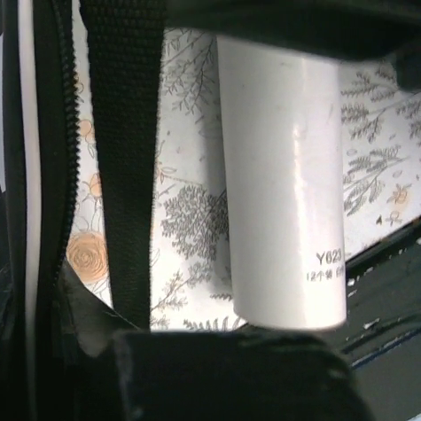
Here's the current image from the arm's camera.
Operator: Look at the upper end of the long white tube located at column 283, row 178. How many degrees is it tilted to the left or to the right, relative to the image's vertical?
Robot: 4 degrees to the left
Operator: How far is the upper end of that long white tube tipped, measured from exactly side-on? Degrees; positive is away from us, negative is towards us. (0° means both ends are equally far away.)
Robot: -5
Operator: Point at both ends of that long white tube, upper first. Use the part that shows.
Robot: column 270, row 22 and column 294, row 329
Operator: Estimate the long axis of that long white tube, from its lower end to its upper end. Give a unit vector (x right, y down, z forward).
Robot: [-0.09, -0.99, -0.13]
